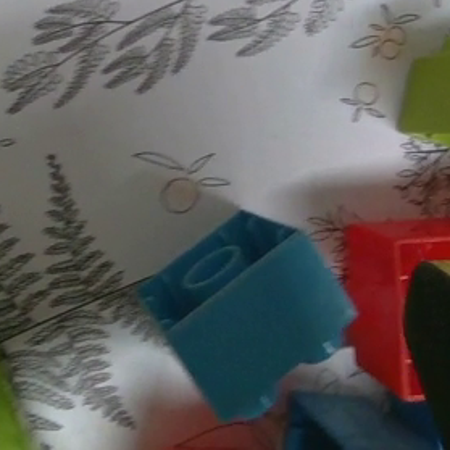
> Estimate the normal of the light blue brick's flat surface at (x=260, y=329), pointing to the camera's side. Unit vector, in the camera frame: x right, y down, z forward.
(0.12, 0.15, -0.98)
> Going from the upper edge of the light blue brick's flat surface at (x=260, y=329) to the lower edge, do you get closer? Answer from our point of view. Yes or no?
No.
